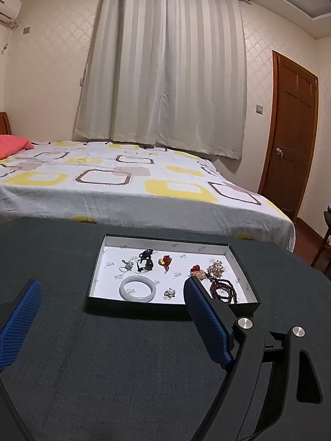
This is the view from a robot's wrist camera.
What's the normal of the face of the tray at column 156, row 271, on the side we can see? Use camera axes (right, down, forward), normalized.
[0.16, -0.89, -0.43]
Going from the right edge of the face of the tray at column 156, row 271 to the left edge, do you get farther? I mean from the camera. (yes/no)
No
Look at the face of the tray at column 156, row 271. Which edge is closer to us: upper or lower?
The lower edge
